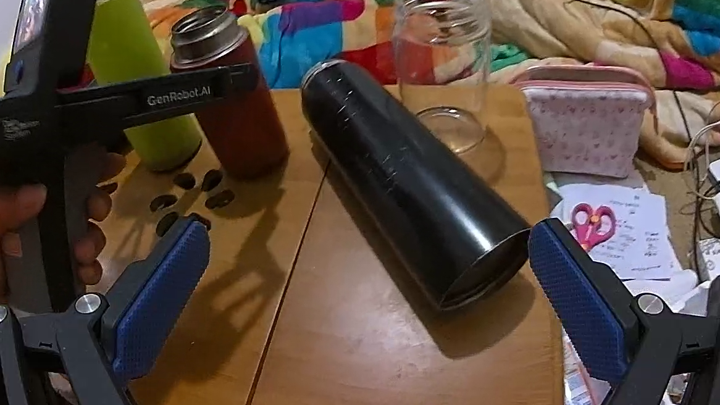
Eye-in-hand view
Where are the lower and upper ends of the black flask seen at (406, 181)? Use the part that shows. (497, 289) and (315, 70)
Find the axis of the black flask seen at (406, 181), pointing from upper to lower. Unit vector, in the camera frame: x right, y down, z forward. [0.44, 0.66, -0.61]
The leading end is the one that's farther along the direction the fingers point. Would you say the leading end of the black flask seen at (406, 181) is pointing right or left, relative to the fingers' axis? Left.
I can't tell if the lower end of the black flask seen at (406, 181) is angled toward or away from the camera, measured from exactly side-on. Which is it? Toward.
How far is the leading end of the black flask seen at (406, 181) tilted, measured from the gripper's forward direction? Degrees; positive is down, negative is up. -20
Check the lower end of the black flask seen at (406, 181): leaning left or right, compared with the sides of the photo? Right.
